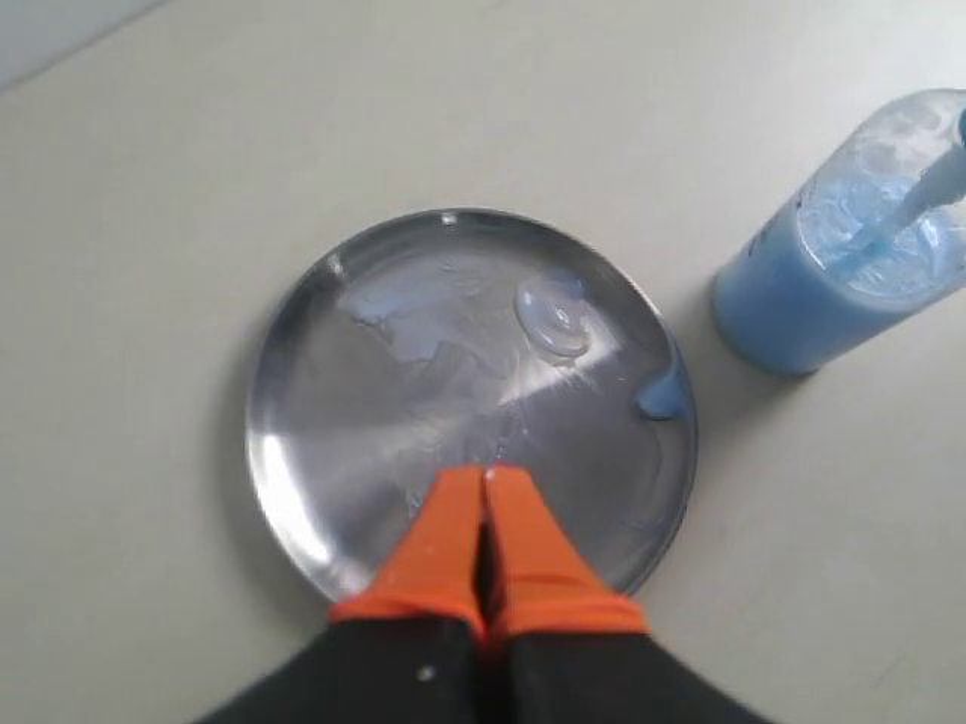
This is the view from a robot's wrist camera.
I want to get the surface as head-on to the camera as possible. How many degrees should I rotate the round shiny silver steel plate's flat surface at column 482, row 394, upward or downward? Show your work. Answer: Normal (right, down, forward): [0.09, -0.29, -0.95]
Result: Turn it down by 15°
